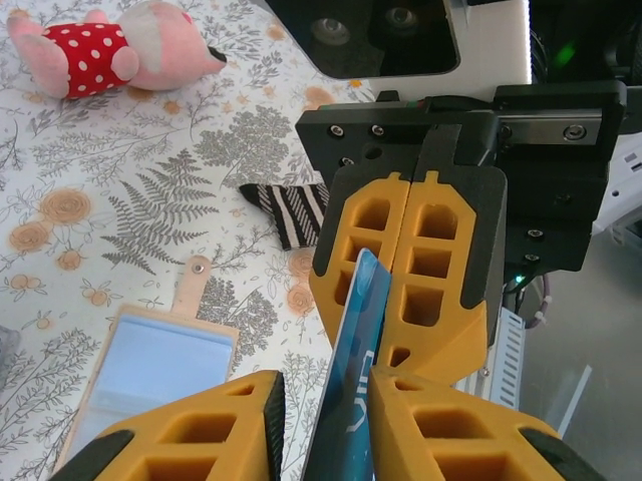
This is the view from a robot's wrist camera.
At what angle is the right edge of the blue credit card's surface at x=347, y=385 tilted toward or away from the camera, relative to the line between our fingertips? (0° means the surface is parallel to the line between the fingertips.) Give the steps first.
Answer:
Normal (right, down, forward): x=0.87, y=0.08, z=-0.49
Line between the fingertips: x=1.00, y=-0.02, z=-0.01
Result: 61° away from the camera
